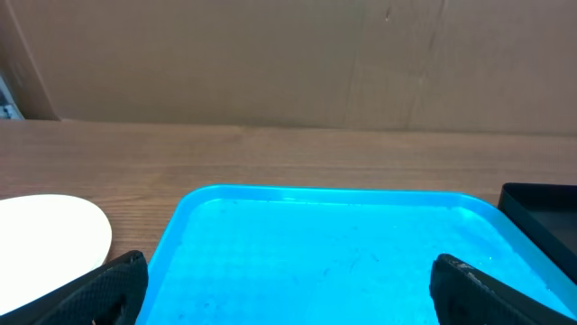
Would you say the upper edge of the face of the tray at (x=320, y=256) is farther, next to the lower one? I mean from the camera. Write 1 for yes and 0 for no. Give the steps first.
Normal (right, down, forward): (0.05, -0.87, -0.49)
Result: 1
